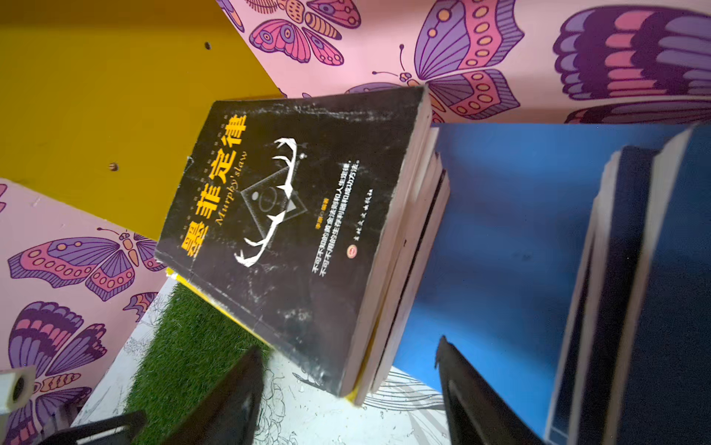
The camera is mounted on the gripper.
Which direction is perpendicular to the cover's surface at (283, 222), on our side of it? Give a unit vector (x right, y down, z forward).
(-0.46, -0.21, -0.86)

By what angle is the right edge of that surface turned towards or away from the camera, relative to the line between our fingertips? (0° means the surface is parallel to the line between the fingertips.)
Towards by 29 degrees.

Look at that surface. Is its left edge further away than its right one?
Yes.

